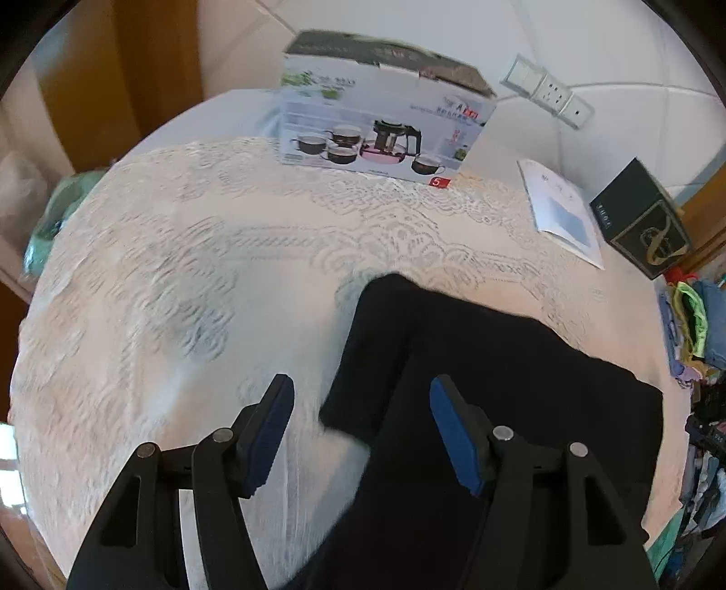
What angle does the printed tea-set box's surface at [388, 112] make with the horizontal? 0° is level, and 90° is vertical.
88°.
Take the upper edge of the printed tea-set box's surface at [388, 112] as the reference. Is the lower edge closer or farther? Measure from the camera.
Farther.
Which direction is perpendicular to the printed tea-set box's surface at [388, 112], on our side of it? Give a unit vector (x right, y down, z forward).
[0.00, 0.90, -0.43]
